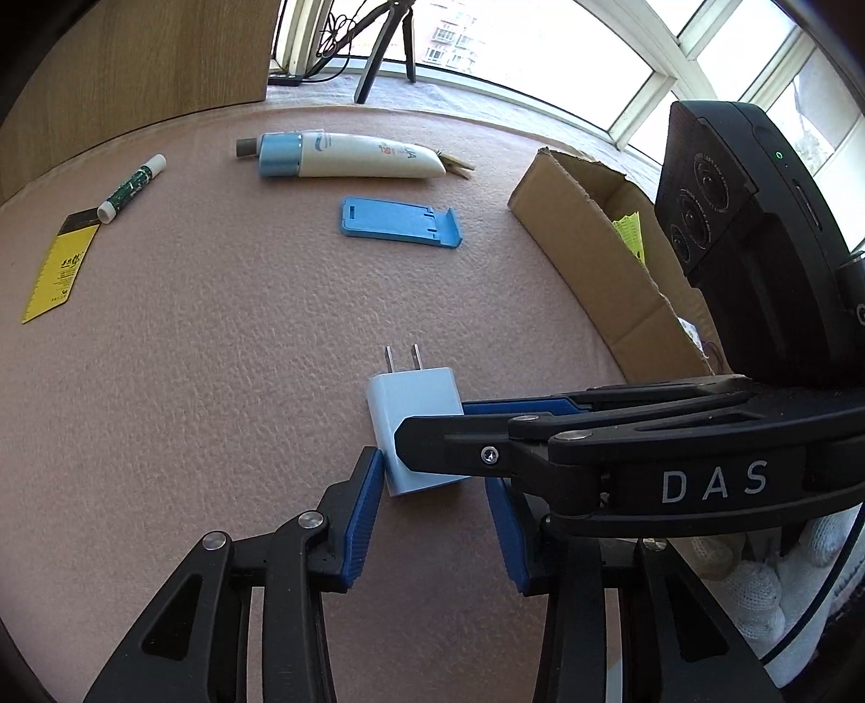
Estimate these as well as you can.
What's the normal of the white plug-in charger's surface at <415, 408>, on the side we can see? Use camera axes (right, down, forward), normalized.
(0.24, -0.44, -0.87)
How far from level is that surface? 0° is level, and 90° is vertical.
6 degrees
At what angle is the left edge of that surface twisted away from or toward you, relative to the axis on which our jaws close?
14 degrees toward
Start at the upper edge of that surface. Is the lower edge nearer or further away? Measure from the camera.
nearer
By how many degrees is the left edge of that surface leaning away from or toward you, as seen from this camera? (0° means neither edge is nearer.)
12 degrees toward
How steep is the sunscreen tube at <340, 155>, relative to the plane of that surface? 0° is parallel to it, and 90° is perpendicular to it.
8 degrees
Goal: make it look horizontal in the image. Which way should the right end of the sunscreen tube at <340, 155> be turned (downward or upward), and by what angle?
turn it 3 degrees up
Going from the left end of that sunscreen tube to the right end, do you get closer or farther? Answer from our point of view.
farther
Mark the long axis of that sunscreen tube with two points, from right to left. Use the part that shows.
<446, 168> and <234, 156>
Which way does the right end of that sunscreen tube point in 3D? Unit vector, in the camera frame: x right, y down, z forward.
(0.89, -0.09, 0.45)
